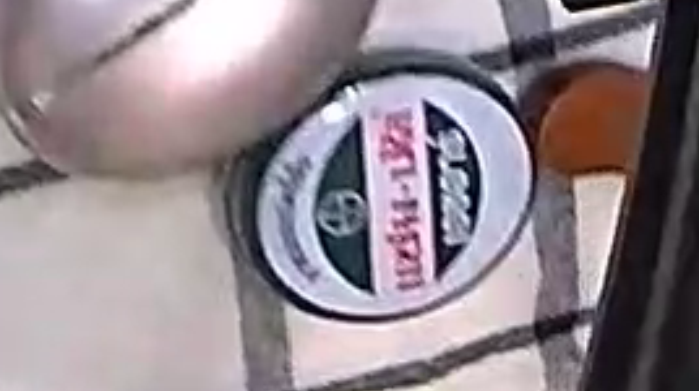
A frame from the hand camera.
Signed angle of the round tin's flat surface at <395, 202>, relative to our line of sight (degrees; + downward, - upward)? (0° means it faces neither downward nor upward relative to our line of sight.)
20
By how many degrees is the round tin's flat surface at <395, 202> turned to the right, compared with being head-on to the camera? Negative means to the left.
19
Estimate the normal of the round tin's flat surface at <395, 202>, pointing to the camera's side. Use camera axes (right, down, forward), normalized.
[0.28, 0.33, -0.90]
